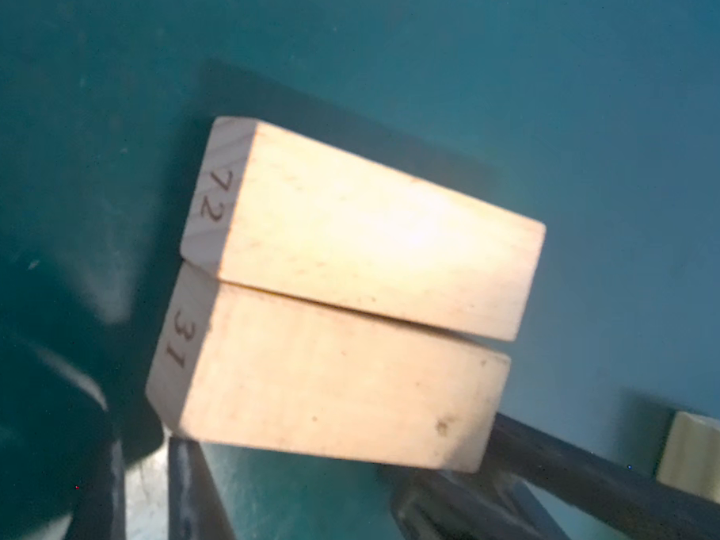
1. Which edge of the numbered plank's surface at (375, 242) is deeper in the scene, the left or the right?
the right edge
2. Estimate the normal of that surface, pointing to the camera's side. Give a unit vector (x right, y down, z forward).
[0.66, 0.26, -0.70]
